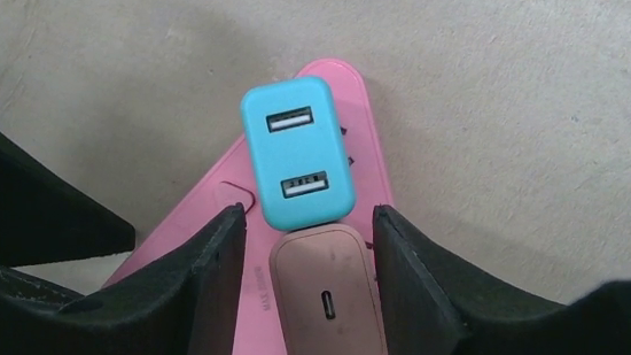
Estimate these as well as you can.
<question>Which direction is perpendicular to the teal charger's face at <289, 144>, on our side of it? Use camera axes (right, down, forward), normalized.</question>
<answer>[-0.05, -0.06, -1.00]</answer>
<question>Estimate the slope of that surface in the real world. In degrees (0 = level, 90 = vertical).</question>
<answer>11 deg</answer>
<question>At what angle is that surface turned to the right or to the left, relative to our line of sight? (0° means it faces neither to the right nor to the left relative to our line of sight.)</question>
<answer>left by 6 deg</answer>
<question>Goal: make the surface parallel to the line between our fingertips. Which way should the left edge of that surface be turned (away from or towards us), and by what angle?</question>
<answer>turn it towards us by 3 deg</answer>
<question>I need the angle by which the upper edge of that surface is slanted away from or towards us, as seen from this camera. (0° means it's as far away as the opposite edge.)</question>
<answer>away by 7 deg</answer>
